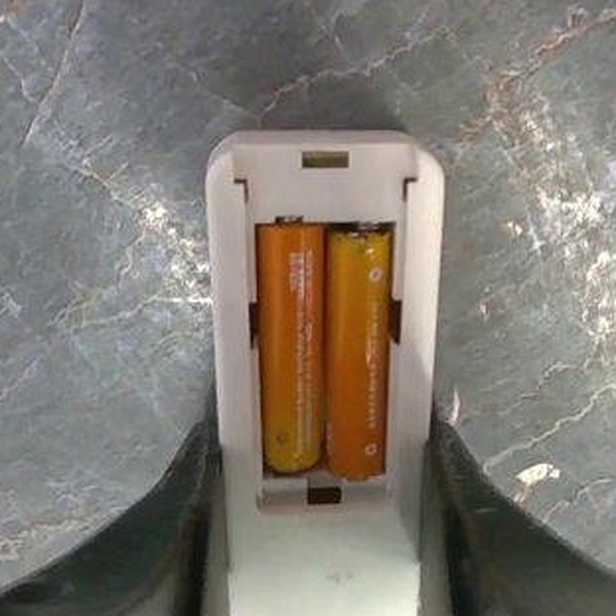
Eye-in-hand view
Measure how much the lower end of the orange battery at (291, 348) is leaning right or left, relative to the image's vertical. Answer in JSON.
{"direction": "left", "degrees": 1}
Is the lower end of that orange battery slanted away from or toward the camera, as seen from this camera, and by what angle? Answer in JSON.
{"direction": "away", "degrees": 23}
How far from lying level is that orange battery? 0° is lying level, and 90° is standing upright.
0 degrees.
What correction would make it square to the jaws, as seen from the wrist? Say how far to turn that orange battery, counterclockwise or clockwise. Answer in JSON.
{"turn": "counterclockwise", "degrees": 3}
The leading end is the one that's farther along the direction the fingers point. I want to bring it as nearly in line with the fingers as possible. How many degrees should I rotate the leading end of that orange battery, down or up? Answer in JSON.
{"turn": "down", "degrees": 63}
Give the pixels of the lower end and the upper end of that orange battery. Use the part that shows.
(289, 472) and (293, 223)
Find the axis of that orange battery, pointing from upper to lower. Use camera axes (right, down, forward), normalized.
(-0.03, 0.94, 0.34)
